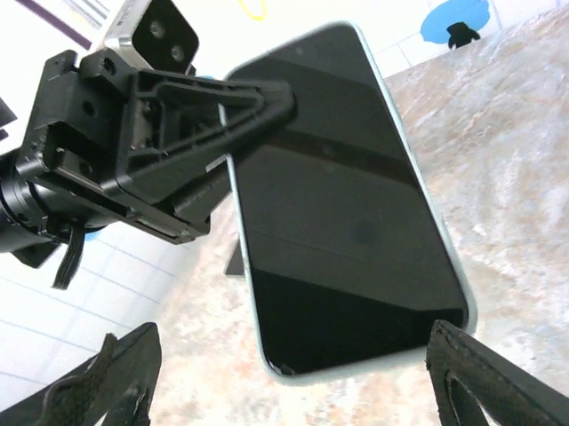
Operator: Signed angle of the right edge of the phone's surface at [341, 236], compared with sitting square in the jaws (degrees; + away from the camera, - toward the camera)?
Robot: -18
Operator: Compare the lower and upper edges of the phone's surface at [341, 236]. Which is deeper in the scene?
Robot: the upper edge
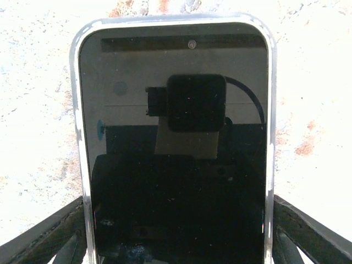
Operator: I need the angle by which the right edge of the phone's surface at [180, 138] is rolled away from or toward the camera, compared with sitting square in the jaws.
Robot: 2 degrees toward the camera
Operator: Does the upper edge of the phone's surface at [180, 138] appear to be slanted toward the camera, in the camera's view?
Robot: yep
